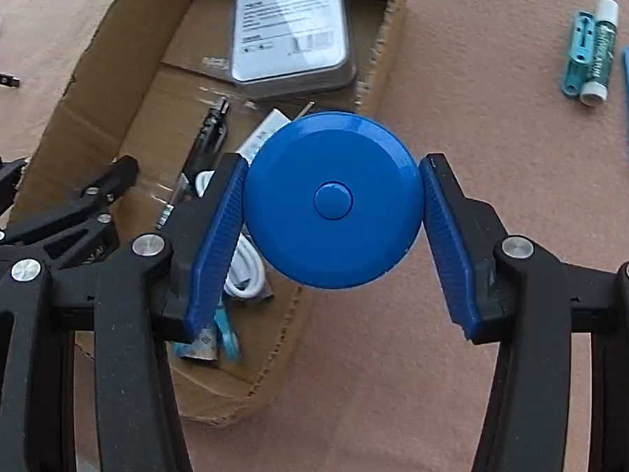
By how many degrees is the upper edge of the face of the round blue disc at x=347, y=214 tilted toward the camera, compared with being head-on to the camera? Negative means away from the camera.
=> 4
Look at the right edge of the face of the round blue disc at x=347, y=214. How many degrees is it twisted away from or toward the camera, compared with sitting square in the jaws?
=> toward by 1 degree
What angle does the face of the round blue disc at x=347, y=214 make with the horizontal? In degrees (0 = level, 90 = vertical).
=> 17 degrees
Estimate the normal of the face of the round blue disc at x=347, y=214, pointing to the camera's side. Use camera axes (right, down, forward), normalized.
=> x=-0.06, y=0.11, z=-0.99
